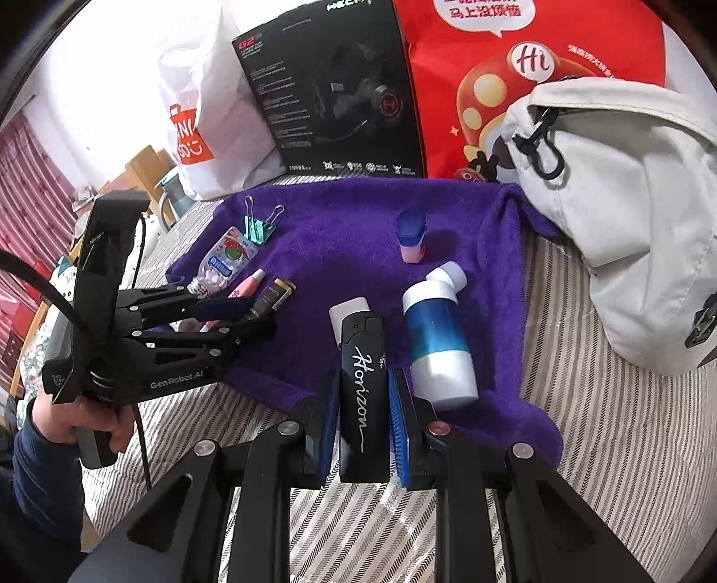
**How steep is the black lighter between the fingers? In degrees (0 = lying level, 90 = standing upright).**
4 degrees

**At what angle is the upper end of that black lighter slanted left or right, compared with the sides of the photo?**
left by 2 degrees

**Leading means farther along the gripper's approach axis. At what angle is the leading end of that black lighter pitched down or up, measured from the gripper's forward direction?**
up by 45 degrees

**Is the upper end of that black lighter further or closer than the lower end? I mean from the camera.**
further

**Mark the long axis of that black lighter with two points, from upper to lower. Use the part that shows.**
(x=360, y=311) and (x=366, y=483)

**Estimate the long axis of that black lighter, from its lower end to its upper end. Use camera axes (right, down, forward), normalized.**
[-0.02, -0.84, 0.55]

